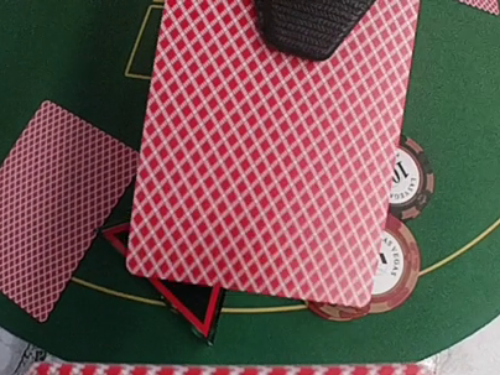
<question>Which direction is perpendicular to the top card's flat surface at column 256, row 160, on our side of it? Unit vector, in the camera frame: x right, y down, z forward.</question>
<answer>x=0.01, y=0.02, z=-1.00</answer>
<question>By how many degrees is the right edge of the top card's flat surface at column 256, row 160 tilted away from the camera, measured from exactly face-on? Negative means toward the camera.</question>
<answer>1</answer>
